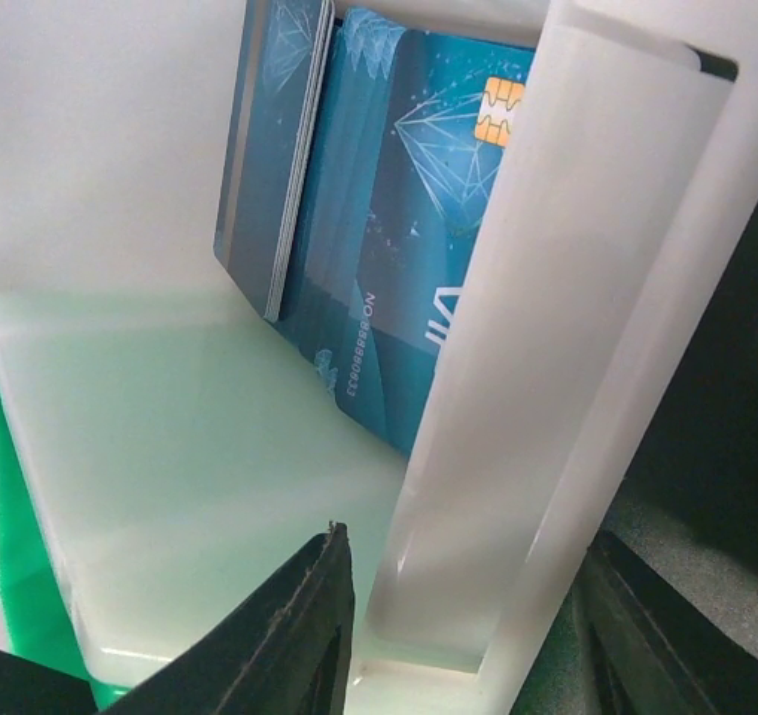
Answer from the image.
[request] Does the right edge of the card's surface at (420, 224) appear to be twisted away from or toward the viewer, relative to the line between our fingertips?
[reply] toward the viewer
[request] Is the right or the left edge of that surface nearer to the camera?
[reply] the right edge
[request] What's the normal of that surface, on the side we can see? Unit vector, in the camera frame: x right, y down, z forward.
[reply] (-0.78, 0.11, -0.62)
